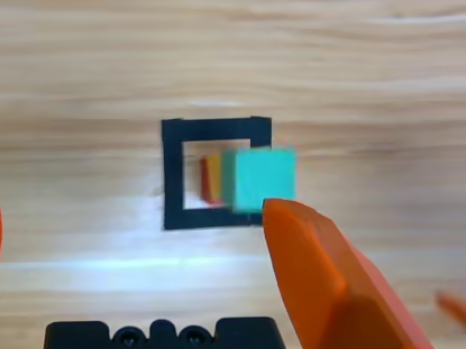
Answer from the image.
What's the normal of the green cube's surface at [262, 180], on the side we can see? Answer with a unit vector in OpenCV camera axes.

[0.23, 0.06, -0.97]

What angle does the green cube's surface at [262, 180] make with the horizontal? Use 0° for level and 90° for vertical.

3 degrees.

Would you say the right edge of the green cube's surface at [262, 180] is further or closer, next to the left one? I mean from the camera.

Further.

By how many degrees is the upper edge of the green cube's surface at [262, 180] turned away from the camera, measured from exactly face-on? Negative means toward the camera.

-4

